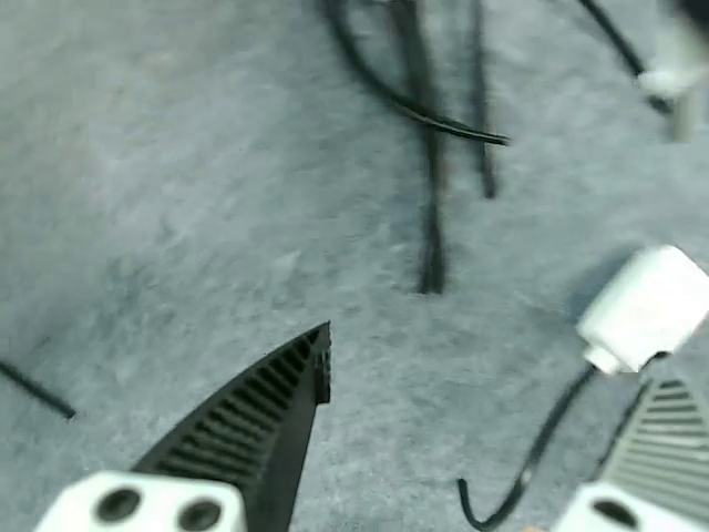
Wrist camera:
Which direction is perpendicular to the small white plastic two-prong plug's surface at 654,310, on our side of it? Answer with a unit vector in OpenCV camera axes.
(-0.04, -0.09, -0.99)

